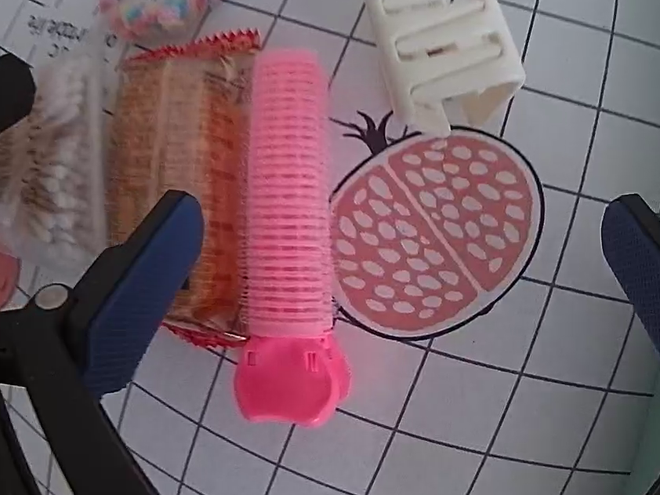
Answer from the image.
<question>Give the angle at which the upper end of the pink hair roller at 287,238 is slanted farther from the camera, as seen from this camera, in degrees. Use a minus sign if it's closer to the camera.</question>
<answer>5</answer>
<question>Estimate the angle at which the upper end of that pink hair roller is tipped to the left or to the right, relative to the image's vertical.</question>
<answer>1 degree right</answer>
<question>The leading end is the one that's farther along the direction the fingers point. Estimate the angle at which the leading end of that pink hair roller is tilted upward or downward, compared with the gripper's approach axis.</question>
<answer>49 degrees up</answer>
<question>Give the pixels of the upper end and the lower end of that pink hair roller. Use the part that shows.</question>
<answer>295,49 and 292,425</answer>
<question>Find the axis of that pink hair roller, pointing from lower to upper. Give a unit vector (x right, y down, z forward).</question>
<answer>[0.00, -1.00, 0.06]</answer>
